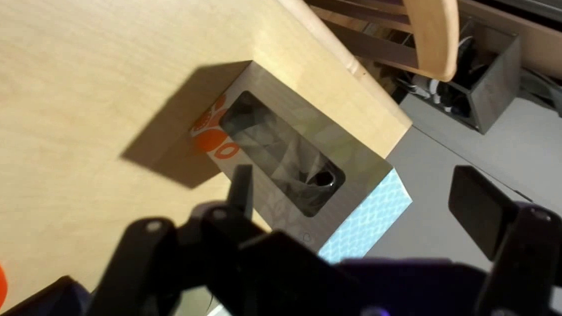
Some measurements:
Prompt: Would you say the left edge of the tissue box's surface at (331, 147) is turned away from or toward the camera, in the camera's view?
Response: Away

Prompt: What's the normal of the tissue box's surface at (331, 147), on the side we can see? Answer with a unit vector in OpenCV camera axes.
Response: x=-0.45, y=-0.33, z=-0.83

